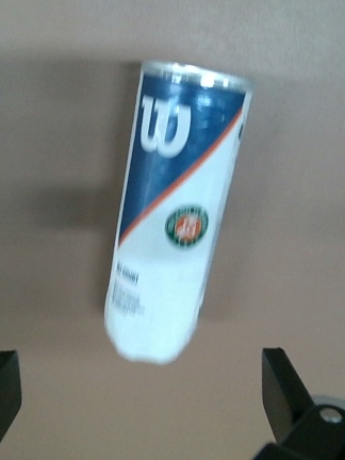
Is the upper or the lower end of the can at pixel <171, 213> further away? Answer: The lower end
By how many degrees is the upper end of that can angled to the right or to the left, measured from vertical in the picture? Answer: 9 degrees to the right
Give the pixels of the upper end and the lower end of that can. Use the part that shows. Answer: <194, 66> and <147, 363>
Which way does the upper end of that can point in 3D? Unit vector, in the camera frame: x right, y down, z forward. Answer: (0.15, -0.91, -0.39)
